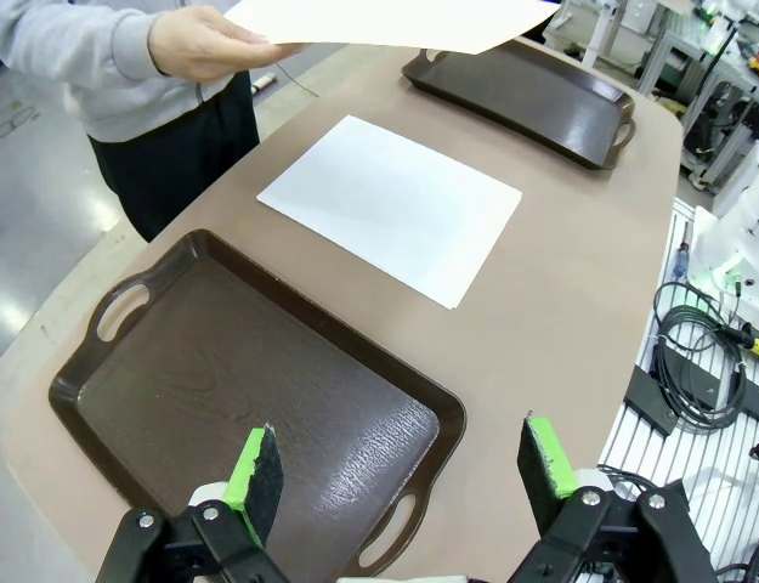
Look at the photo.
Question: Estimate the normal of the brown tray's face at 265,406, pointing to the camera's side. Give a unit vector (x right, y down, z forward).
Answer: (0.04, -0.49, -0.87)

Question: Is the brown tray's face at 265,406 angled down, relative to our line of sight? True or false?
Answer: False.

